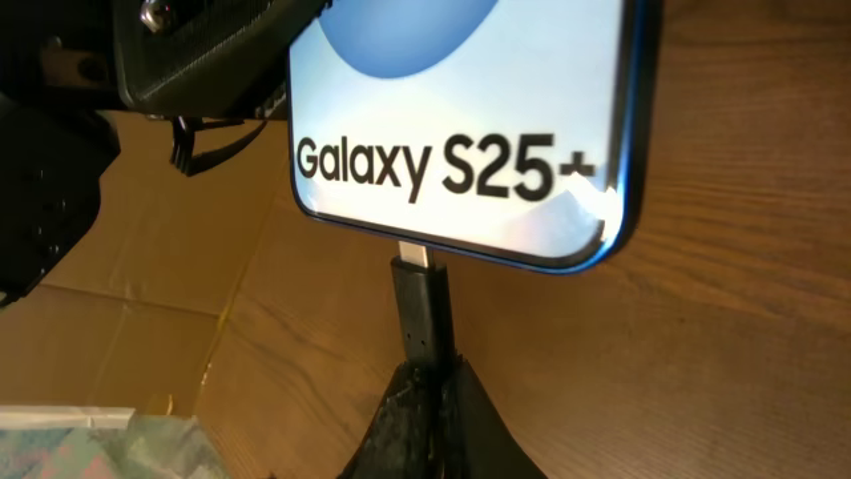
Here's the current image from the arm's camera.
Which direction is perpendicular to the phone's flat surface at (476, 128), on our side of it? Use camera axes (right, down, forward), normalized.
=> [-0.62, 0.14, -0.77]
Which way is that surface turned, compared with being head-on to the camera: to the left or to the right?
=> To the left
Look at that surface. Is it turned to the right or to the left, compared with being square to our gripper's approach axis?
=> To the left
